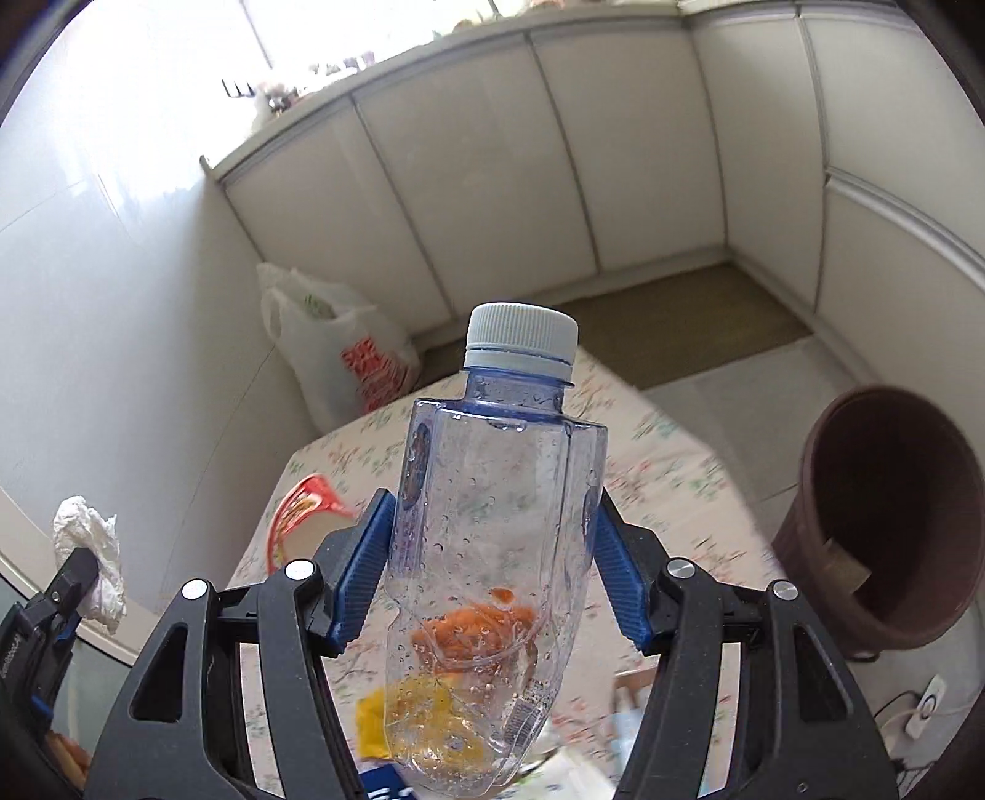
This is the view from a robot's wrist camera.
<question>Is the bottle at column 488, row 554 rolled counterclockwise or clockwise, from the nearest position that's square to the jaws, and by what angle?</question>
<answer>CW by 8 degrees</answer>
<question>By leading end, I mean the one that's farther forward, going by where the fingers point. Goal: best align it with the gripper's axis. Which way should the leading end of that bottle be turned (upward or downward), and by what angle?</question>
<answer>Turn it down by 68 degrees</answer>
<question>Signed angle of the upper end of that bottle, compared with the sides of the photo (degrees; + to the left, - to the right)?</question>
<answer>-8</answer>
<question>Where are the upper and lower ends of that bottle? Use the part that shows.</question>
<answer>column 522, row 304 and column 449, row 795</answer>
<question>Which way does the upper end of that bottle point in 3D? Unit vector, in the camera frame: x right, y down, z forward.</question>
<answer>(0.14, -0.98, 0.13)</answer>
